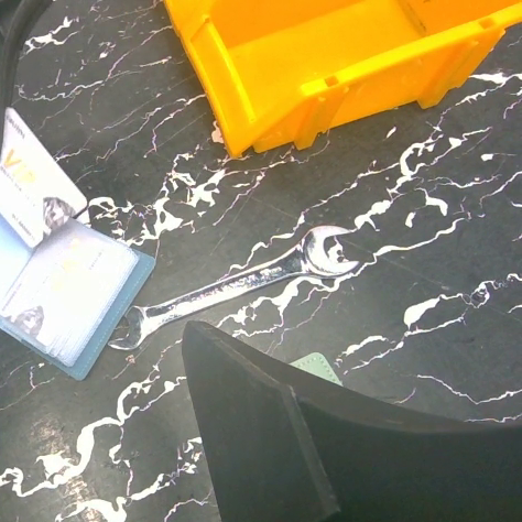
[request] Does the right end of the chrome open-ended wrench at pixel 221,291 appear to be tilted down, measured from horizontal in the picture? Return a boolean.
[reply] False
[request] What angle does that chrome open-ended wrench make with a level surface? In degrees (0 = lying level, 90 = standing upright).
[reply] 1 degree.
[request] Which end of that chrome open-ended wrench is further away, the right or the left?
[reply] The right end.
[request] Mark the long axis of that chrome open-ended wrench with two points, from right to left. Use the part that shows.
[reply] 353,240 and 106,336
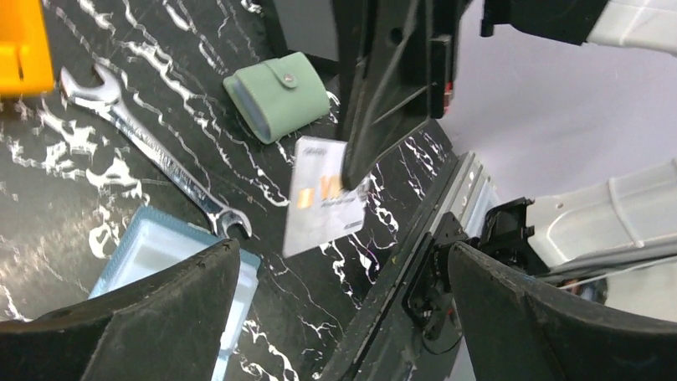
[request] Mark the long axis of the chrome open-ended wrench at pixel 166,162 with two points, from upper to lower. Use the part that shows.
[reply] 68,64 and 245,241
